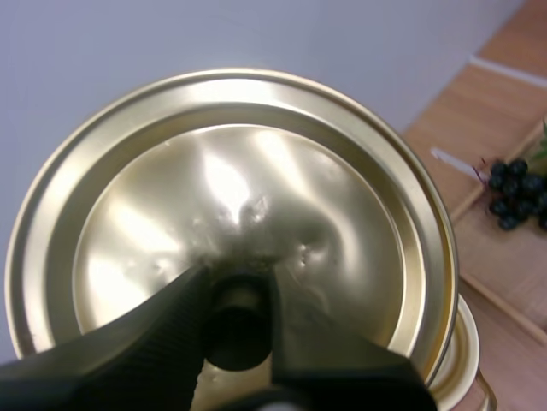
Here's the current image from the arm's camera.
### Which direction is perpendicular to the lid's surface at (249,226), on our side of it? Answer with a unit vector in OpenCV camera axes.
(0.03, 0.05, -1.00)

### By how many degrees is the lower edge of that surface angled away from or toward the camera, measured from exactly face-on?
away from the camera by 7 degrees

